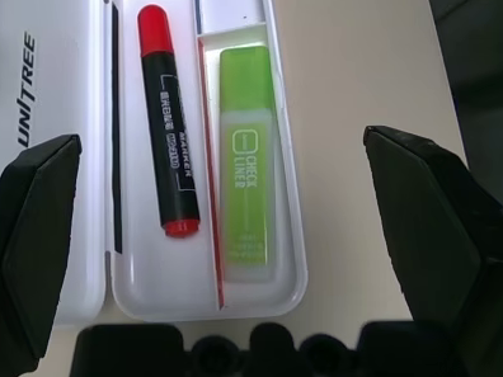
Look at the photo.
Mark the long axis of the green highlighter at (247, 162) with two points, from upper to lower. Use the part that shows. (247, 46) and (246, 281)
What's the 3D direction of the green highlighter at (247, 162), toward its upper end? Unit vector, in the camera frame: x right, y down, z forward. x=0.01, y=-0.98, z=0.22
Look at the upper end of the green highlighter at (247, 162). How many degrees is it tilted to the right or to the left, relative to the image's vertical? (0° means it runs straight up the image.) 0°.
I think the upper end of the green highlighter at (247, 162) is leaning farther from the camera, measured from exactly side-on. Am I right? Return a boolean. True
